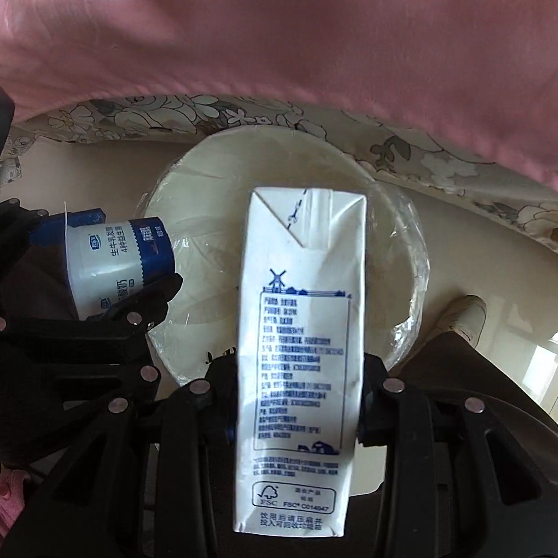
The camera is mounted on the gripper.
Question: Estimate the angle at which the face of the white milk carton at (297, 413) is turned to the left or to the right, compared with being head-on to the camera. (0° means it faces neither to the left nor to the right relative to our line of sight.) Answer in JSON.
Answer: {"direction": "left", "degrees": 2}

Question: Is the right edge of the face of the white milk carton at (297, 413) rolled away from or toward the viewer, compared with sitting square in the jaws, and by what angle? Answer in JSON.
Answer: {"direction": "toward", "degrees": 2}

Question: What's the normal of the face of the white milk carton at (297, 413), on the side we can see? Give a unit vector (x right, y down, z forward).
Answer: x=-0.10, y=-0.23, z=-0.97

